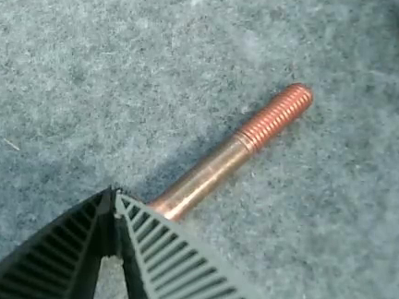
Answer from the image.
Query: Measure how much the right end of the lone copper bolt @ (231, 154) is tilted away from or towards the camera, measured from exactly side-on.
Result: away from the camera by 14 degrees
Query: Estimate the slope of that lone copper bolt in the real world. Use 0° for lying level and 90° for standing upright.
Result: 0 degrees
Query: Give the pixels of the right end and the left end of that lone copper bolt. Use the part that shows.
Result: (309, 89) and (158, 215)
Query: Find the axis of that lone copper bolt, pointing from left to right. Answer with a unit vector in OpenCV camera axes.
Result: (0.75, -0.64, 0.18)
